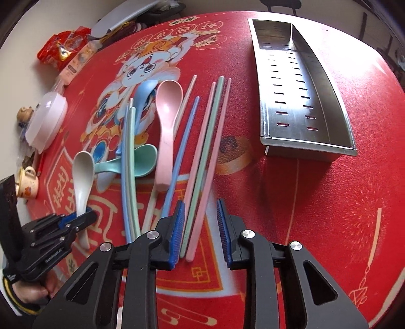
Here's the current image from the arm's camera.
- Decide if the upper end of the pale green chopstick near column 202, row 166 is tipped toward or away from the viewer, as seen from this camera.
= away
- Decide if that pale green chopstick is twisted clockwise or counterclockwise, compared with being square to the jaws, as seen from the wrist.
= CW
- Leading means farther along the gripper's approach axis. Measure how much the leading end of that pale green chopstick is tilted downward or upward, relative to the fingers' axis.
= 61° up
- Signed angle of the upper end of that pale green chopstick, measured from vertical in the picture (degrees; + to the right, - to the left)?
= 13
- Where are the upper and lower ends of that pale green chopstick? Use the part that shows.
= column 222, row 76 and column 181, row 257
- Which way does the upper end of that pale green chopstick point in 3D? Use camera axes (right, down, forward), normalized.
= [0.21, -0.94, 0.26]
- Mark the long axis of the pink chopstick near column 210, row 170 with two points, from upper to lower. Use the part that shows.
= column 230, row 78 and column 188, row 261
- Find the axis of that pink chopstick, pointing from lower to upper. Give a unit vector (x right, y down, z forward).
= [0.23, -0.94, 0.26]
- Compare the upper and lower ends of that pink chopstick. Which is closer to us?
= lower
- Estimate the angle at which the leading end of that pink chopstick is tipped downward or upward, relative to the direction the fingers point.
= 61° up
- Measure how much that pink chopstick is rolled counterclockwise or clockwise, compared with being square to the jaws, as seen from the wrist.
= 15° CW
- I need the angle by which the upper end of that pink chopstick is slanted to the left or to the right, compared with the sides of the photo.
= 13° right
